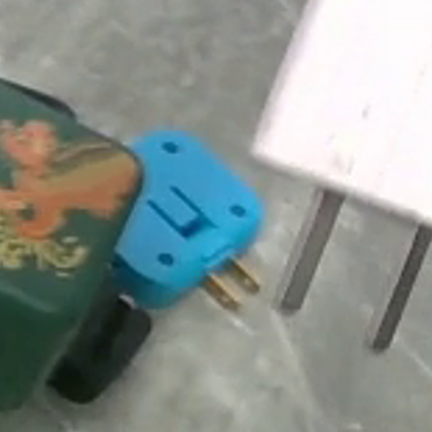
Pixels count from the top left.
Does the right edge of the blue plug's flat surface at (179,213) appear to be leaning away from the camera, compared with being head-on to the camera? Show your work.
Normal (right, down, forward): x=0.32, y=-0.62, z=-0.72
Result: yes
